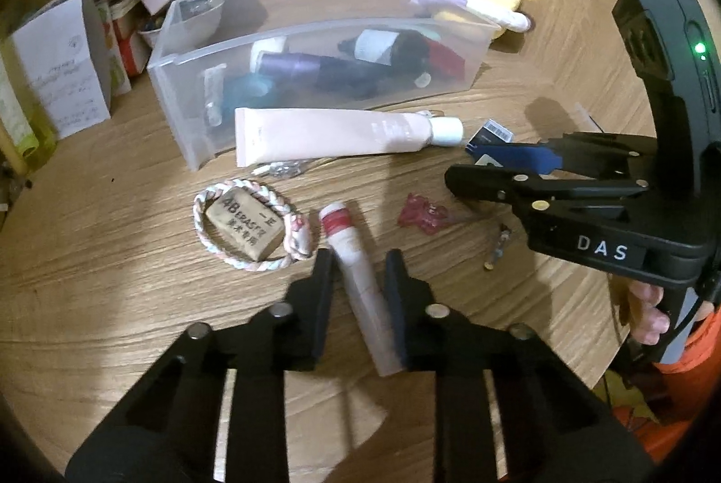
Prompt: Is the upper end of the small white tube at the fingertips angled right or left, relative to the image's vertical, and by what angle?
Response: 20° left

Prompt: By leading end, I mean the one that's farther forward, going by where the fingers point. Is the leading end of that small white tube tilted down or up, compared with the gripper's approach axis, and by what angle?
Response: 42° up

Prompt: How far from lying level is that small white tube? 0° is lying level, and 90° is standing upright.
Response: 2°

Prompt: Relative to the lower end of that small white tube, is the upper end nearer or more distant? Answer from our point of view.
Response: More distant

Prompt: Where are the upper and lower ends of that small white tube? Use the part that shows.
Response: (332, 203) and (393, 373)

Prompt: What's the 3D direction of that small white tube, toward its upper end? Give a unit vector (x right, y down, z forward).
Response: [-0.32, -0.88, 0.35]

